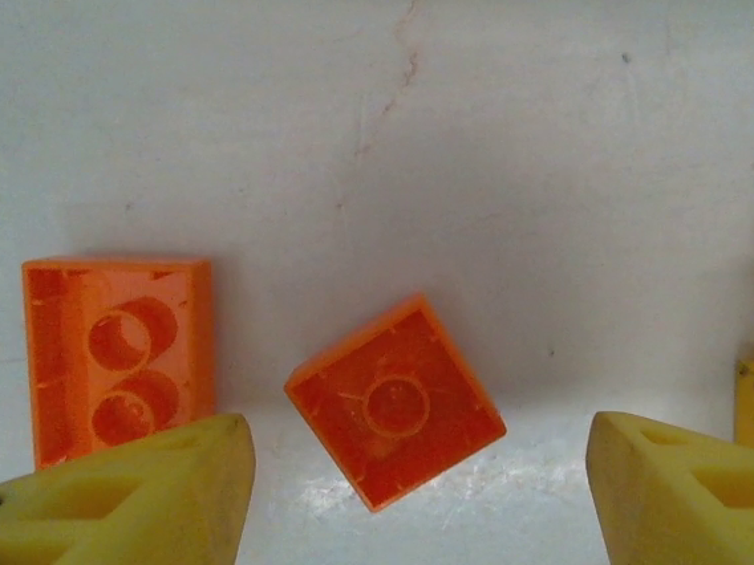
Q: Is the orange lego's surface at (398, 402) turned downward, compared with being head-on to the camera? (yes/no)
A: Yes
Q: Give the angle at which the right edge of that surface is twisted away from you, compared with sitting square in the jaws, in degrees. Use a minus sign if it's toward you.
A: 1
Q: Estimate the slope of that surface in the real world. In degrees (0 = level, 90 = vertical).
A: 4 deg
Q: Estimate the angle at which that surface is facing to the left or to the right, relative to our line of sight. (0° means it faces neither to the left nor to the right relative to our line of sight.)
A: 1 deg left
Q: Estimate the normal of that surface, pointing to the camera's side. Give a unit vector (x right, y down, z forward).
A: (-0.06, 0.13, -0.99)
